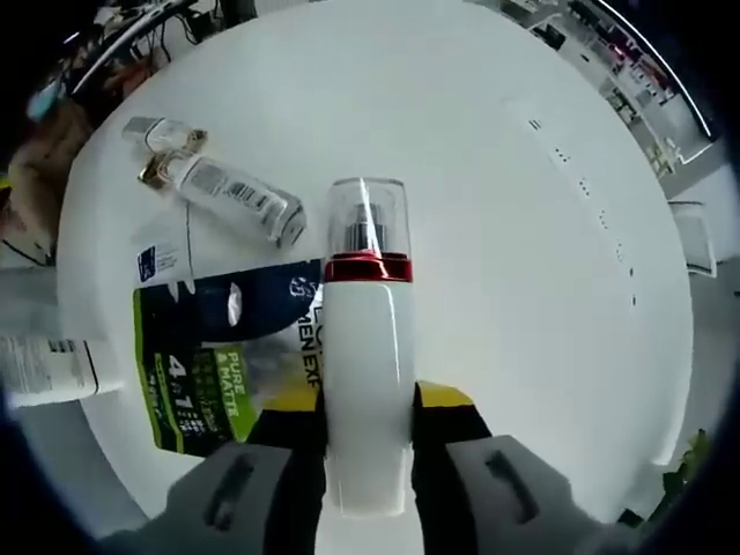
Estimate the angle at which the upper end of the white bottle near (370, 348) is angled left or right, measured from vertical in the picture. 0°
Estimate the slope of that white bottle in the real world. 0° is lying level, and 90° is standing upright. 3°
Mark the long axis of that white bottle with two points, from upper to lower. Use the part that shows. (370, 177) and (369, 515)
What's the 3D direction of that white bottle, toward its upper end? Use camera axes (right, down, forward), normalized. (0.00, -0.97, 0.23)
